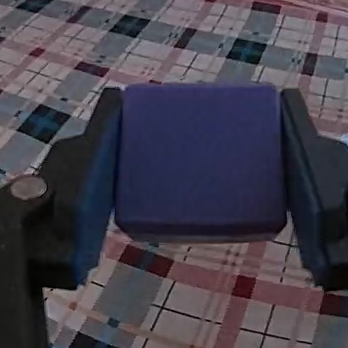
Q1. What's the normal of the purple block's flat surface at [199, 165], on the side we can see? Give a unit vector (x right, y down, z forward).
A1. x=-0.08, y=-0.24, z=-0.97

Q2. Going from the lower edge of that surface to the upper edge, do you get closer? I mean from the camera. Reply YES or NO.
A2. NO

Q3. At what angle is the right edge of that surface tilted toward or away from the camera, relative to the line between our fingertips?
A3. 2° toward the camera

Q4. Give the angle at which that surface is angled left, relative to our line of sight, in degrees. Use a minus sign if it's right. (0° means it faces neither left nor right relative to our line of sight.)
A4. 2

